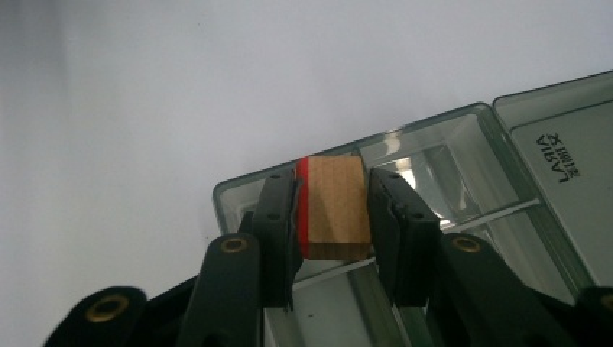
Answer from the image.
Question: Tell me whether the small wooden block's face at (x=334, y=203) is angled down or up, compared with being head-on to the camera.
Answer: up

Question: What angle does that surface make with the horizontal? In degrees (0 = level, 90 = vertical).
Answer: 14 deg

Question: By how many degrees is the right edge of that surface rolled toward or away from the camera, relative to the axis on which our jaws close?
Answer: toward the camera by 1 deg

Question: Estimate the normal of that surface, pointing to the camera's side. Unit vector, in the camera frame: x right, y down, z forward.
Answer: (0.00, -0.52, -0.86)

